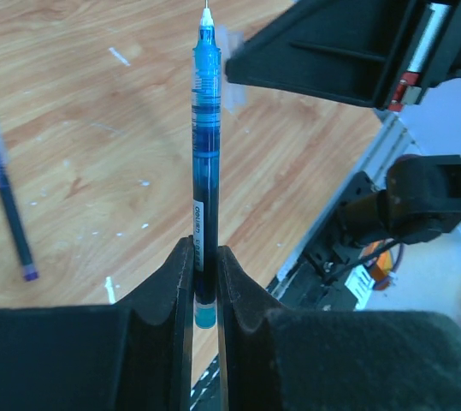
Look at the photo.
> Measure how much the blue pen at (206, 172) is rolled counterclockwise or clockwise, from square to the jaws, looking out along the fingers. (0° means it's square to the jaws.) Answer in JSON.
{"direction": "none", "degrees": 0}
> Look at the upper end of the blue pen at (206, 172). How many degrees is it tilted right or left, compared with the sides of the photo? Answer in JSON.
{"direction": "right", "degrees": 1}
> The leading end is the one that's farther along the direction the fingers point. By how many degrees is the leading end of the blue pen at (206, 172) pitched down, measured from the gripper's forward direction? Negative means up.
-62
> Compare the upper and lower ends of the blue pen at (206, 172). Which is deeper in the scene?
lower
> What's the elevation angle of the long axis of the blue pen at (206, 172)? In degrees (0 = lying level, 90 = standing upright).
35°
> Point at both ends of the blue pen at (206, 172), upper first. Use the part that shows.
(207, 1) and (204, 327)
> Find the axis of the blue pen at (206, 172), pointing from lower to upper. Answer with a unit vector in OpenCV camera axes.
[0.04, -0.93, -0.36]
